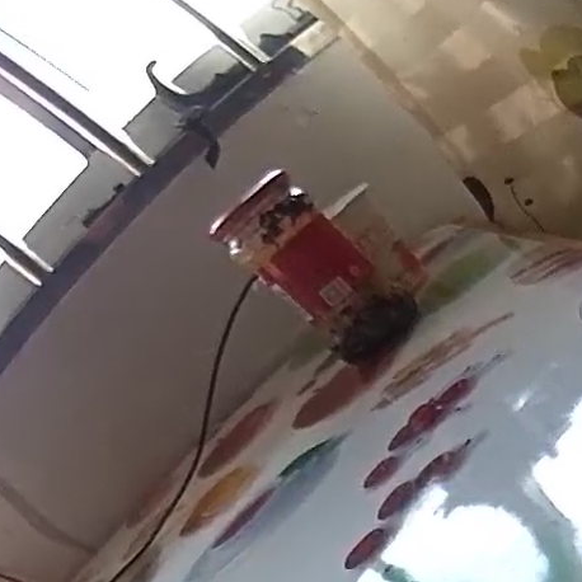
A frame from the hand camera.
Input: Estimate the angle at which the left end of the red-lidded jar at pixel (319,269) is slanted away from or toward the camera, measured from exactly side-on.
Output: toward the camera by 6 deg
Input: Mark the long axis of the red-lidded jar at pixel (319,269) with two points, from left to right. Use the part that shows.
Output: (242,197) and (394,344)
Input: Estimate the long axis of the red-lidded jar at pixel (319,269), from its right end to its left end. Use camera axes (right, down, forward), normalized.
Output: [-0.70, -0.71, -0.09]
